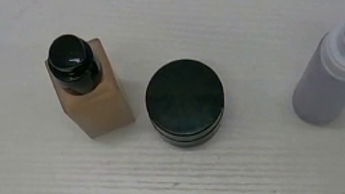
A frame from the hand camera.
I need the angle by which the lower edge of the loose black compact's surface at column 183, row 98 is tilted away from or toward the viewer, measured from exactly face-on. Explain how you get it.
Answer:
Normal (right, down, forward): x=-0.04, y=-0.29, z=-0.96
Result: toward the viewer by 17°
